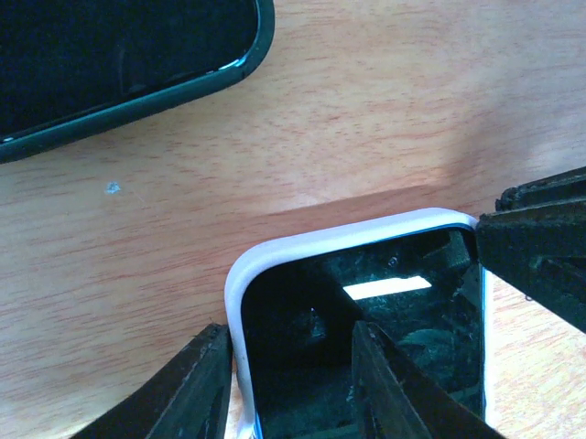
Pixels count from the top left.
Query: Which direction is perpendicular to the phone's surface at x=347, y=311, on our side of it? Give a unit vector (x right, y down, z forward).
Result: x=0.23, y=0.20, z=-0.95
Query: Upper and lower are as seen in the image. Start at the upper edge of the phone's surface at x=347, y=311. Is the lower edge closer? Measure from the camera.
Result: nope
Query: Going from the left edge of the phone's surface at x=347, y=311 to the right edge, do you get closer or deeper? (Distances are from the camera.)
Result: deeper
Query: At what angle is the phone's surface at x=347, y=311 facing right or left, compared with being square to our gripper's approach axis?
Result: 14° right
